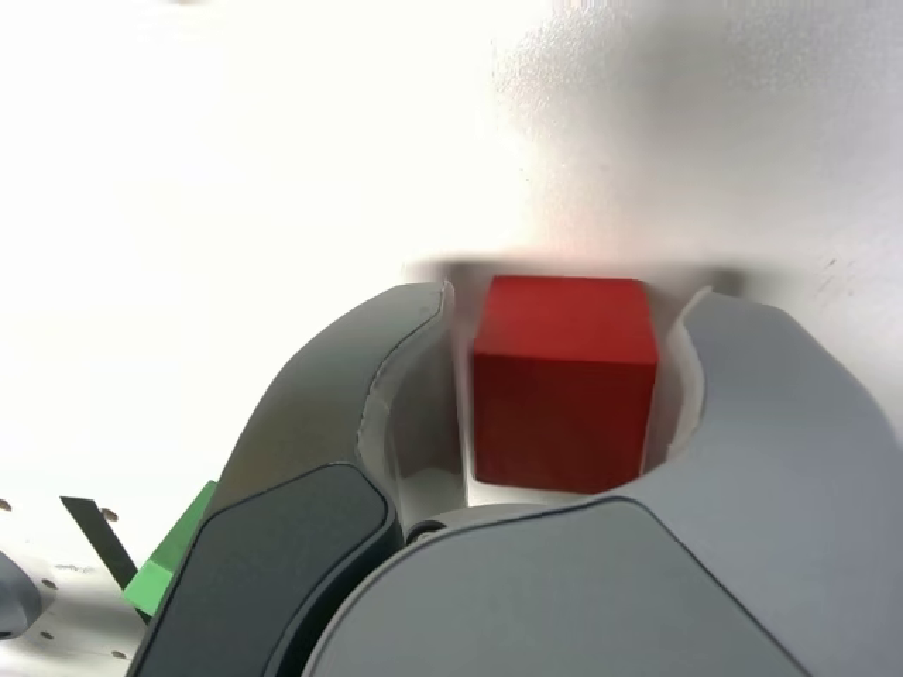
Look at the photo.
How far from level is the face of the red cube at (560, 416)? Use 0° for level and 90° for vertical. 8 degrees
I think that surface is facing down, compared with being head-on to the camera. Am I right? yes
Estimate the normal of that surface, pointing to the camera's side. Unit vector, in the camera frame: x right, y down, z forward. x=-0.23, y=0.40, z=-0.89
